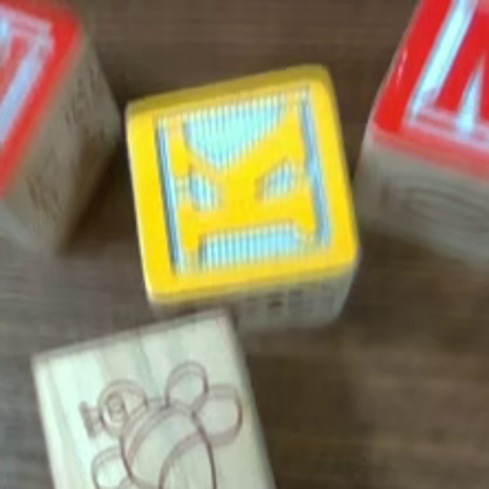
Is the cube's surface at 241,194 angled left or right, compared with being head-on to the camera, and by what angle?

2 deg left

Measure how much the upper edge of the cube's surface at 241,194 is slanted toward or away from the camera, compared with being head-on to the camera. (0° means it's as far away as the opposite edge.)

21 deg away from the camera

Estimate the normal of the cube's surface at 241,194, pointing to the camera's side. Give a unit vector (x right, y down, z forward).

[-0.03, -0.30, -0.95]

